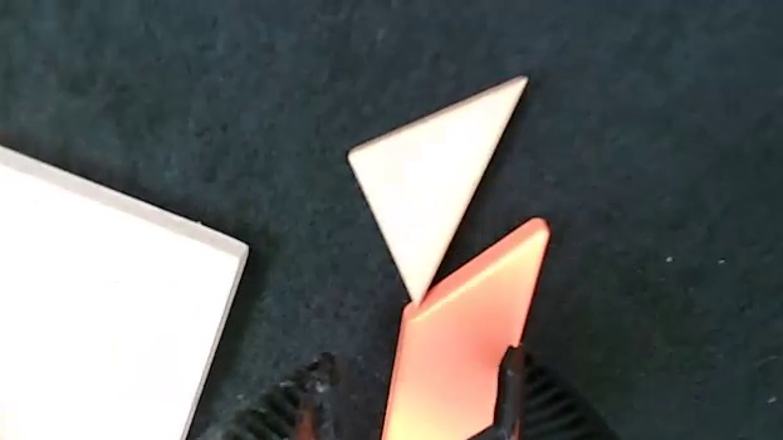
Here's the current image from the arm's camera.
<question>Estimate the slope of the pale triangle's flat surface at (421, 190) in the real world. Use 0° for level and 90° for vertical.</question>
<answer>5°</answer>
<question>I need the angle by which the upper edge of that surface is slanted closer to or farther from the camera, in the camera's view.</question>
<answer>closer to the camera by 14°</answer>
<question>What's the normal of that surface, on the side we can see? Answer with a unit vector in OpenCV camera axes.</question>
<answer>(-0.04, 0.29, -0.96)</answer>
